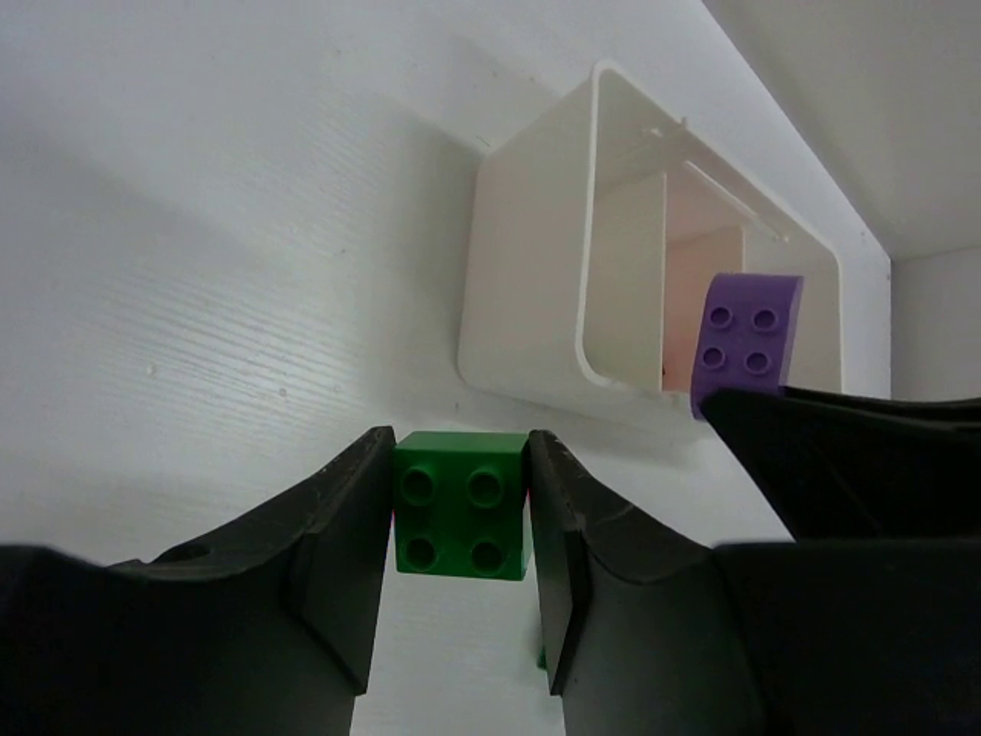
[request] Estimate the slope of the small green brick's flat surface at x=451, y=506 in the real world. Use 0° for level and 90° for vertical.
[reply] 52 deg
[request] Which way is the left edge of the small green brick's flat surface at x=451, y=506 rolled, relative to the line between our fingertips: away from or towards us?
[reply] Away
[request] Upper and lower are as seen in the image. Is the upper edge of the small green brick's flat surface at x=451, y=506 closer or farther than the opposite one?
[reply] Closer
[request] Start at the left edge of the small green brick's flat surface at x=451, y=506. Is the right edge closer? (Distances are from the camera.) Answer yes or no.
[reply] Yes
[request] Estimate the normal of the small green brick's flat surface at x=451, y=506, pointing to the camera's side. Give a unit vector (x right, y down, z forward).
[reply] (-0.17, 0.10, -0.98)
